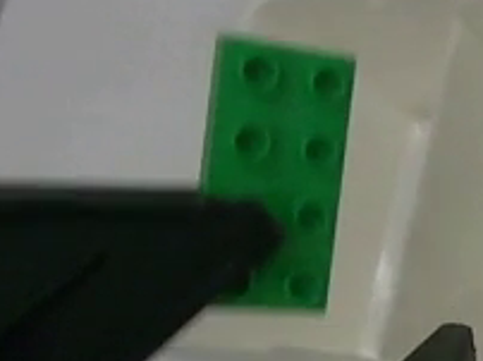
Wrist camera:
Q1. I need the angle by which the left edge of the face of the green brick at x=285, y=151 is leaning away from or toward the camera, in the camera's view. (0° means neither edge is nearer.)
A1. toward by 11 degrees

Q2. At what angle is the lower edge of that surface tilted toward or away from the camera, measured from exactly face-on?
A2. toward by 4 degrees

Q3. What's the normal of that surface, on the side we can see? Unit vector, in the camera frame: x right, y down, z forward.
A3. [0.14, -0.04, -0.99]

